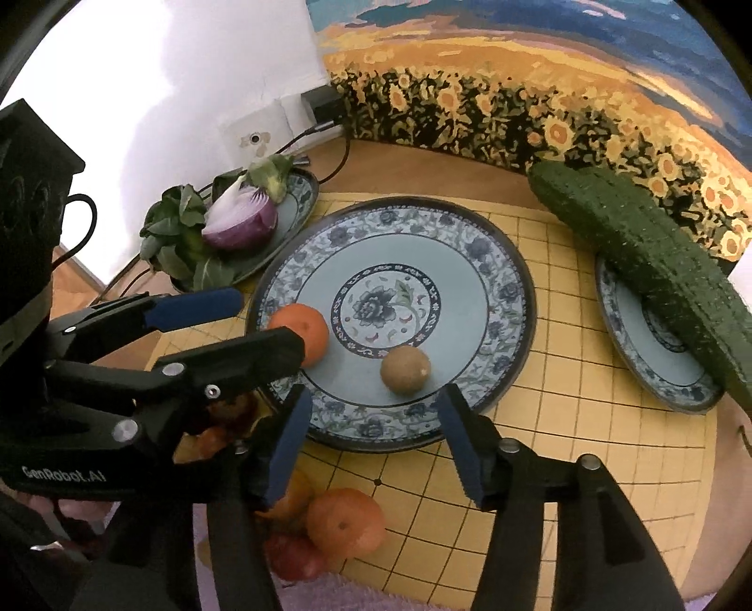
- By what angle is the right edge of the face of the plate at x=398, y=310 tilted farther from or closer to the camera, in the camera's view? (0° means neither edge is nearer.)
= 11 degrees closer
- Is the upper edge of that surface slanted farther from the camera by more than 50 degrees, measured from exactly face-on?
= no
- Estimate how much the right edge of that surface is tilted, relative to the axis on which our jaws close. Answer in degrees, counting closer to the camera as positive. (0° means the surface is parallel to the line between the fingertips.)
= 13
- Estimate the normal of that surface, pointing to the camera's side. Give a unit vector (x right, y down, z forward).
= x=-0.22, y=-0.53, z=-0.81
